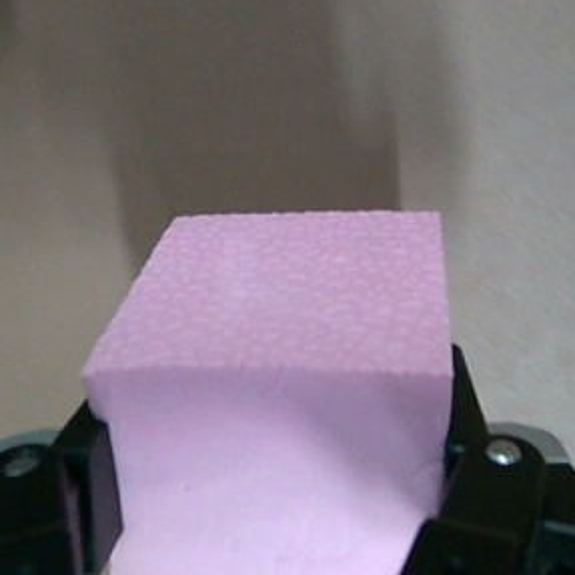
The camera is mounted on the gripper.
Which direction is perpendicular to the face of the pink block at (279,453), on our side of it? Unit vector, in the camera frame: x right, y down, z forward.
x=-0.13, y=0.43, z=-0.89
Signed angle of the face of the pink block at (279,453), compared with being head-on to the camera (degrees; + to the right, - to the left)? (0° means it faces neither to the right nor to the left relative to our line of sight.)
-9
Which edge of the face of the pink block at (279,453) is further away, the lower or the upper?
The lower edge
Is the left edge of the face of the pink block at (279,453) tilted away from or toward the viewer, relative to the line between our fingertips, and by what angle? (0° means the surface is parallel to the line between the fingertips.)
4° away from the viewer
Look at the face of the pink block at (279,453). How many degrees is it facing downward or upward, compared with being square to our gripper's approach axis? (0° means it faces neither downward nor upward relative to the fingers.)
5° downward
